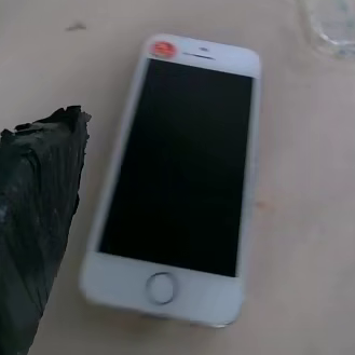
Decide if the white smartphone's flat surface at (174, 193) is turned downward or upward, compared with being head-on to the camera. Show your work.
Normal (right, down, forward): [0.08, -0.38, -0.92]
Result: up

